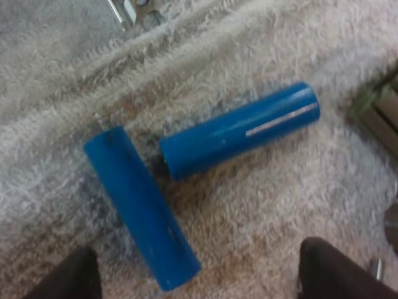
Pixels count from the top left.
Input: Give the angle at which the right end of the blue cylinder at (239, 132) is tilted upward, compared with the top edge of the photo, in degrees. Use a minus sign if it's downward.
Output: 24
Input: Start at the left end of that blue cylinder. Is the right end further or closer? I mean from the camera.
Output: Further.
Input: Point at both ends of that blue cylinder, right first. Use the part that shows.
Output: (316, 97) and (166, 164)
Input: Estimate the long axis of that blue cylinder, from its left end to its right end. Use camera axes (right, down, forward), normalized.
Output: (0.91, -0.40, 0.10)
